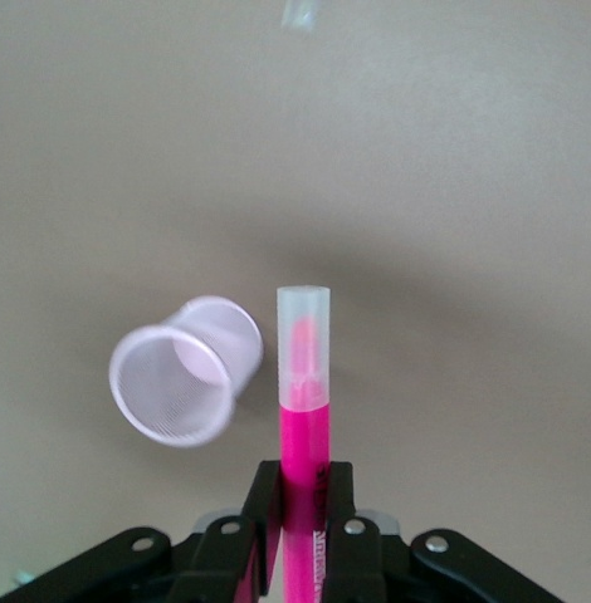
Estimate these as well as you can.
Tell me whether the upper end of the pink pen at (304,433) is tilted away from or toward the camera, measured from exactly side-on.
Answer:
Toward.
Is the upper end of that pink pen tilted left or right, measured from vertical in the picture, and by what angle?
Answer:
Left by 1 deg.
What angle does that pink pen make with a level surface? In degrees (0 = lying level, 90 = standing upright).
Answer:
10 deg.
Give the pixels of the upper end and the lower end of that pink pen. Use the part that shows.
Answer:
(302,286) and (305,602)
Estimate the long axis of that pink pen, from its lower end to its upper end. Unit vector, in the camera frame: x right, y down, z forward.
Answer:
(-0.01, -0.99, -0.11)
